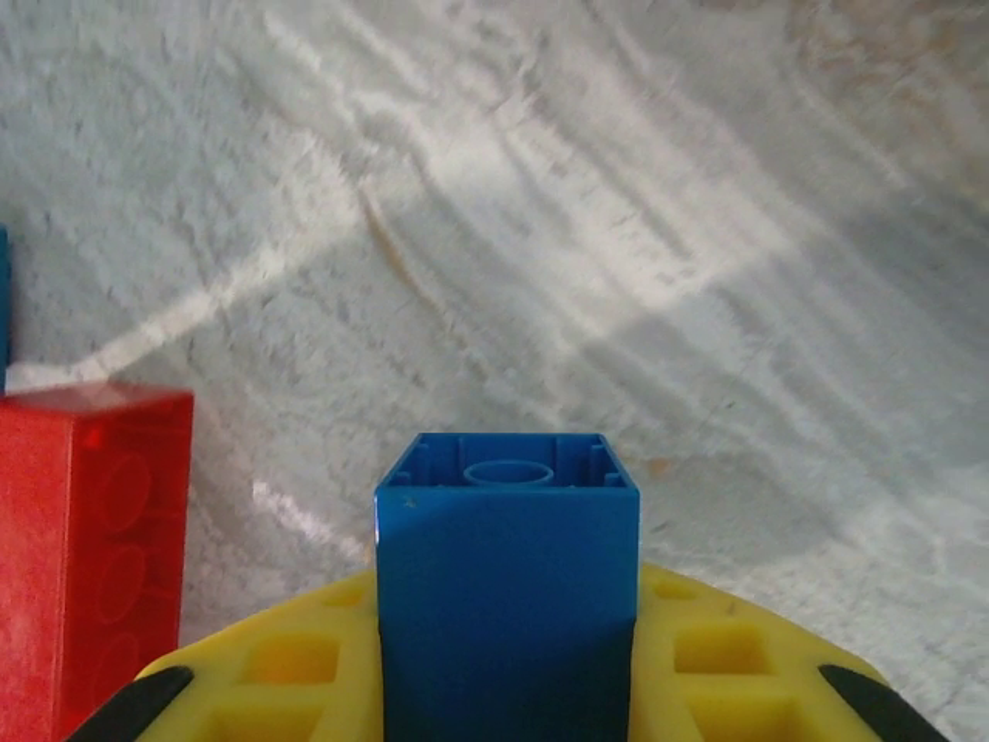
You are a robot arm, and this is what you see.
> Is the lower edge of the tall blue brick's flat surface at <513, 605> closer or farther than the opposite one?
Farther
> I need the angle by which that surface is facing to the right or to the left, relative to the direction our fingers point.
0 degrees
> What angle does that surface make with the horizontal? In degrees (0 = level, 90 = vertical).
1 degree
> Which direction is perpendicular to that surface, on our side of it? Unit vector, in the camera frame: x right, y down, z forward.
(-0.01, 0.07, -1.00)
